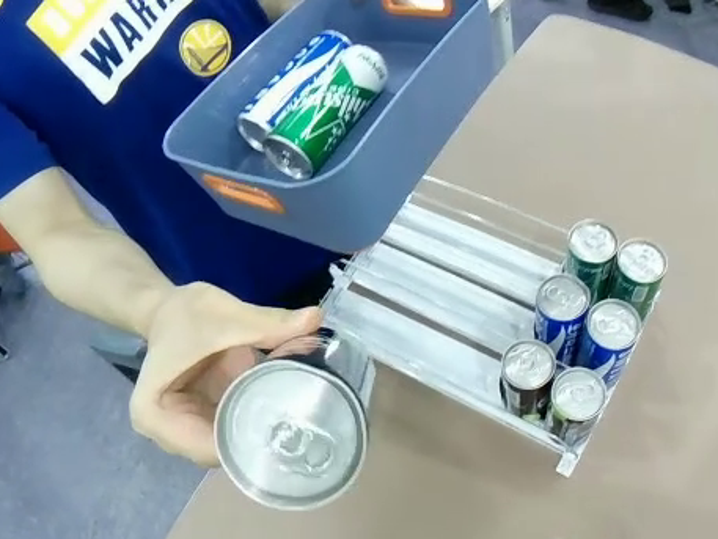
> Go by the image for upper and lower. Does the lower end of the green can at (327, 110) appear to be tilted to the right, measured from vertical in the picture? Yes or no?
No.
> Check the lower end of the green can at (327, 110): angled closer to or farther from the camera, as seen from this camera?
Closer.
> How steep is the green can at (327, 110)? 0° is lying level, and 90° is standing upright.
4 deg.
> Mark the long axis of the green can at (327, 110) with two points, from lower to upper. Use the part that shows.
(280, 170) and (376, 51)
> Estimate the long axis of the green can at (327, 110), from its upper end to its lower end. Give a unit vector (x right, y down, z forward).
x=-0.53, y=0.81, z=-0.24
